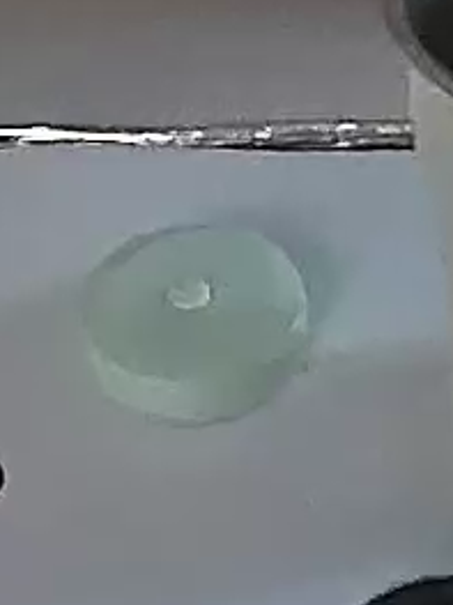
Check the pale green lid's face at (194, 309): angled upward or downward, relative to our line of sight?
Upward
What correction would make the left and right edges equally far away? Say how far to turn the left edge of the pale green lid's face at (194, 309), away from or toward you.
Turn it toward me by 3°
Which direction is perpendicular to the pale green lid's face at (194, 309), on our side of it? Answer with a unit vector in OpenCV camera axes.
[-0.02, -0.72, -0.69]
